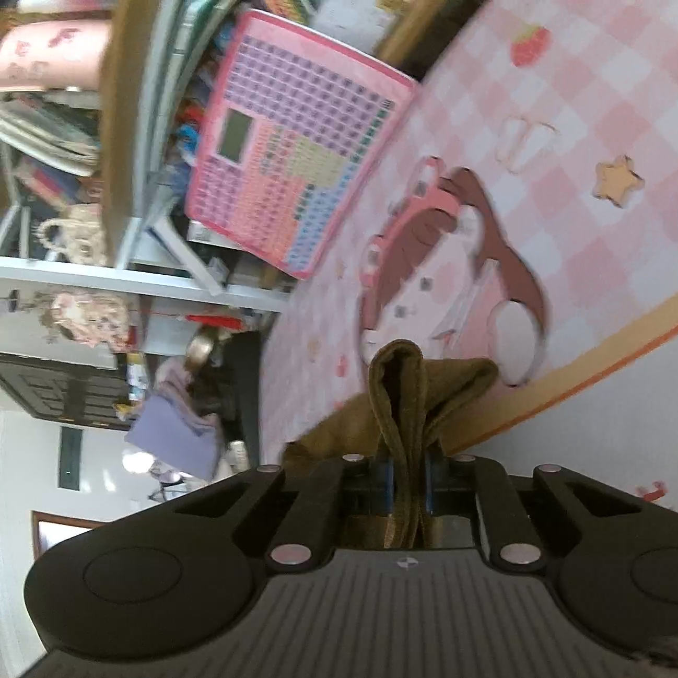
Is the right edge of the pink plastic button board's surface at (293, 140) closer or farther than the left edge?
Closer

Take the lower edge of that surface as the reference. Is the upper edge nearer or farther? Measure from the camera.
Nearer

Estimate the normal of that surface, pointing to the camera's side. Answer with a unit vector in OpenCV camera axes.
(-0.32, 0.70, -0.63)

